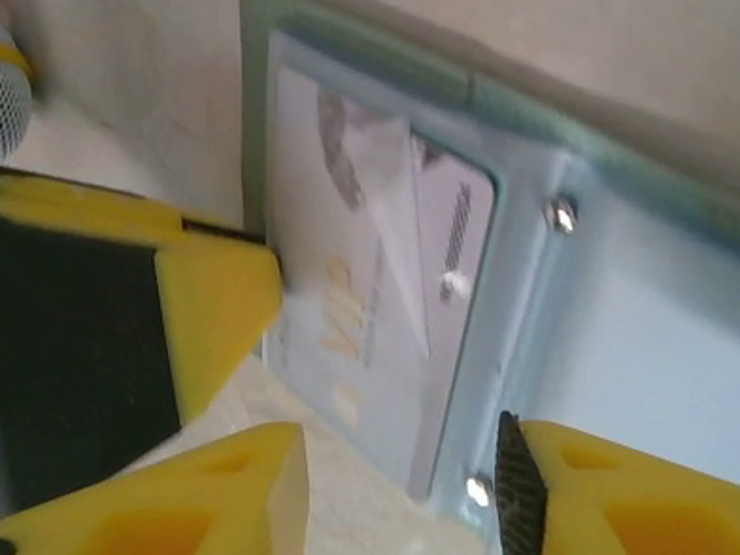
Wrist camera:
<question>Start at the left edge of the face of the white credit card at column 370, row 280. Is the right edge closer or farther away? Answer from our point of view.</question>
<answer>closer</answer>
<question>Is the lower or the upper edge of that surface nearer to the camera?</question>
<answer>the upper edge</answer>
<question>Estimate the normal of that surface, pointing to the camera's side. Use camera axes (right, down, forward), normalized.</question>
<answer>[-0.68, 0.37, -0.63]</answer>
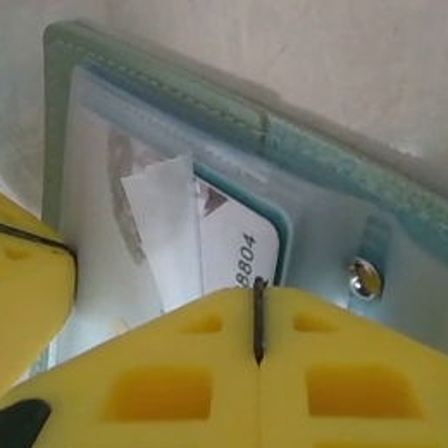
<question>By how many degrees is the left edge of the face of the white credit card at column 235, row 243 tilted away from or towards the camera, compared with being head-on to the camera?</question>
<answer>40 degrees away from the camera</answer>
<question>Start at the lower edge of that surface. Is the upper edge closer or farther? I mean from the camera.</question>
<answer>closer</answer>
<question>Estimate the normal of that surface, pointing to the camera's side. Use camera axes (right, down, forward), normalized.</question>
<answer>[-0.63, 0.23, -0.74]</answer>
